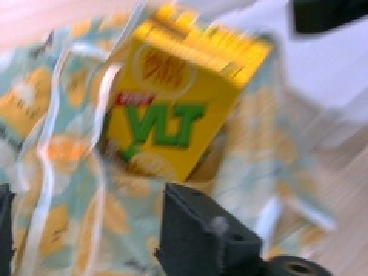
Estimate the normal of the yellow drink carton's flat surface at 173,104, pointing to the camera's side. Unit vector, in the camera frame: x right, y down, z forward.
(-0.34, 0.54, -0.77)
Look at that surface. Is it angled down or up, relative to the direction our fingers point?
down
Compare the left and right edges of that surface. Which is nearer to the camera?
right
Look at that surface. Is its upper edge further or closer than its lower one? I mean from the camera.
closer
